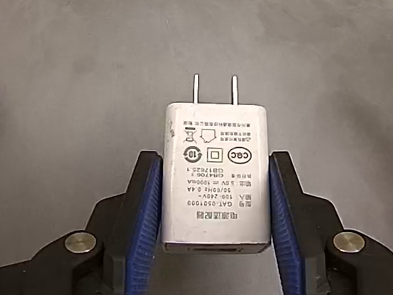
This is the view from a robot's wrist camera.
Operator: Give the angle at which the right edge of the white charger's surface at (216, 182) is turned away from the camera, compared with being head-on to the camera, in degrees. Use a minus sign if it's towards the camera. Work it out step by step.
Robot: Normal (right, down, forward): (0.10, -0.32, -0.94)
Result: 9
